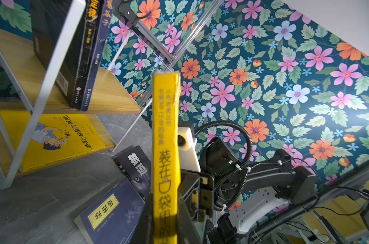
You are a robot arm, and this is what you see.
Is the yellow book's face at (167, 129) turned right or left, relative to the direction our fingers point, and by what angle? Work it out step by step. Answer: Normal (right, down, forward): (0.14, -0.03, -0.99)
Fingers: (-0.13, -0.44, 0.89)
Result: 0°
